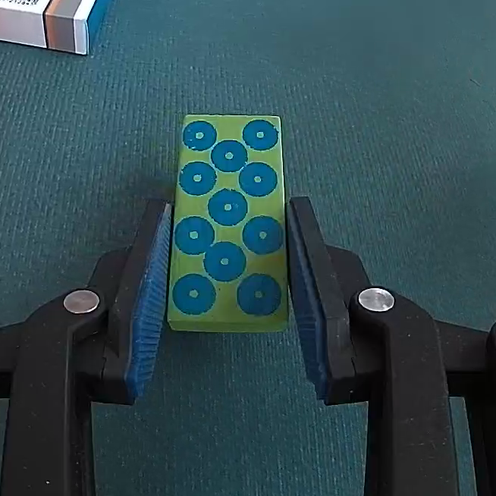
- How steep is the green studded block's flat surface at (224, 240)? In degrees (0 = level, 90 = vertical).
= 13°
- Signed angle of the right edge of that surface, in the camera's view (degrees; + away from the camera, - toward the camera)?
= 0
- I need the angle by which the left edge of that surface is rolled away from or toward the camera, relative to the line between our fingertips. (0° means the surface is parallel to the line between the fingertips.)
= 0°
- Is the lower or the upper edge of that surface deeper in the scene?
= upper
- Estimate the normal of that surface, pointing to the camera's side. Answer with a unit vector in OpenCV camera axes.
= x=0.04, y=-0.28, z=-0.96
